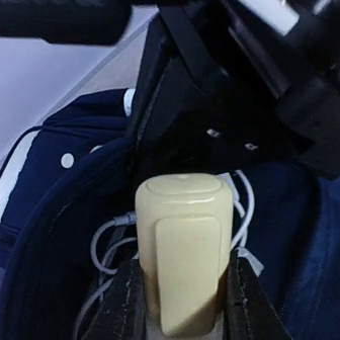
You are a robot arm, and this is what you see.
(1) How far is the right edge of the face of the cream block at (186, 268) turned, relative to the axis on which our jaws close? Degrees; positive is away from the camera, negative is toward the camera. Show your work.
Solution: Normal (right, down, forward): (0.07, 0.32, -0.94)
Line between the fingertips: (1.00, -0.02, -0.03)
Result: 5
